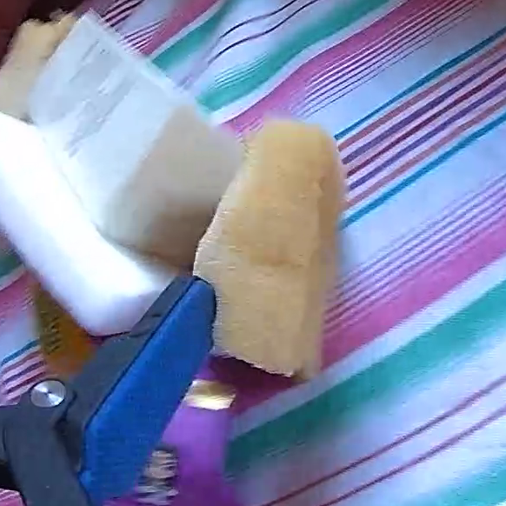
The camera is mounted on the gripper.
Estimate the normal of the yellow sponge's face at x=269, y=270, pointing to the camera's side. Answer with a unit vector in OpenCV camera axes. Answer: [0.12, 0.07, -0.99]
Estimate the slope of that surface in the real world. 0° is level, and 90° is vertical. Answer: 43°
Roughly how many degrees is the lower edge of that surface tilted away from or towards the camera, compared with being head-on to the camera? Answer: 6° away from the camera
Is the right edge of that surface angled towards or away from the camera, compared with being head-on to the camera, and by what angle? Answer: 8° away from the camera
